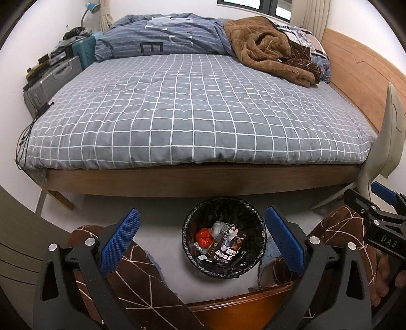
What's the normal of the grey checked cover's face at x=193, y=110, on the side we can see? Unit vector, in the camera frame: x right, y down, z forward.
x=0.08, y=-0.60, z=-0.80
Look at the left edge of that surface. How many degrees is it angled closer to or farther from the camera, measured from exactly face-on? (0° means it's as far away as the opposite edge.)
closer to the camera by 4°
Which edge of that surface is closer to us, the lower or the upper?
the lower edge
